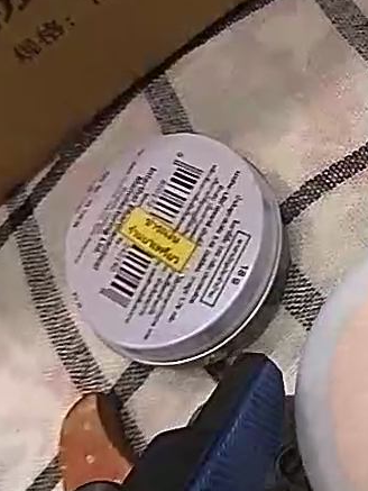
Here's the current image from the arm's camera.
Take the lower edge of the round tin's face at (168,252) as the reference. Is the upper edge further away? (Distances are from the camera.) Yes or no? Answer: Yes.
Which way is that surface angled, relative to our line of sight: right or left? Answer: Left.
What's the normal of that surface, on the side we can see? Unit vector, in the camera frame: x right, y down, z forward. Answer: (-0.40, -0.36, -0.84)
